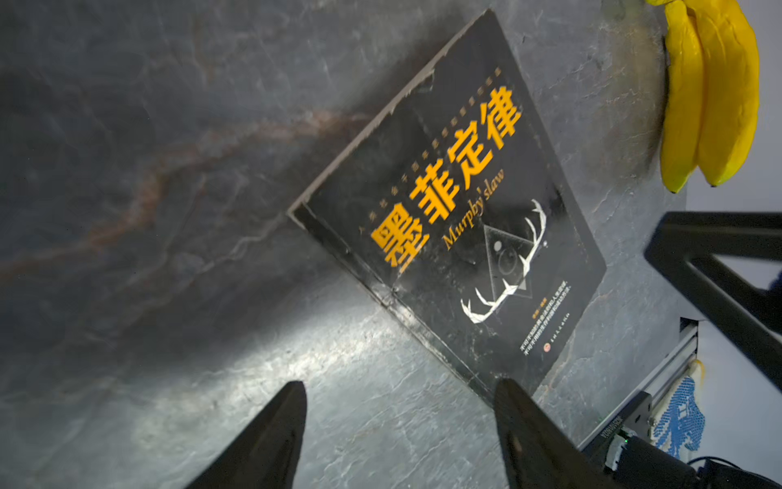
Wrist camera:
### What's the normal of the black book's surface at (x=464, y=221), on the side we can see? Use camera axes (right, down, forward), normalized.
x=0.44, y=0.14, z=-0.89

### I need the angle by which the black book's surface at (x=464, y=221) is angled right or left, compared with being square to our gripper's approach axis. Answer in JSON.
{"direction": "right", "degrees": 27}

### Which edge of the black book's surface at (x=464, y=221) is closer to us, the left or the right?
The left edge.

